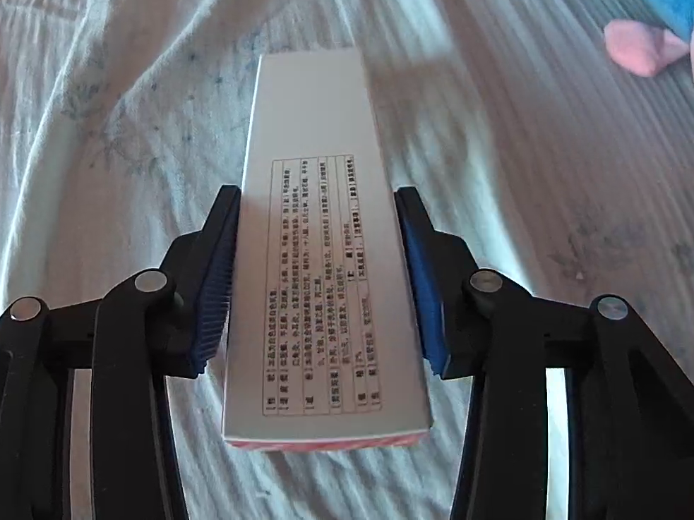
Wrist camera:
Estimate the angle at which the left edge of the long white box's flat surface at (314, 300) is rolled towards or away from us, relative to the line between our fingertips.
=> away by 2°
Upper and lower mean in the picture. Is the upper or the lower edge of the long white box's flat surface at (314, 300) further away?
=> upper
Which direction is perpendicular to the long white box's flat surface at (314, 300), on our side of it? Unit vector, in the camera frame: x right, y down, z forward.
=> [0.02, -0.56, -0.83]
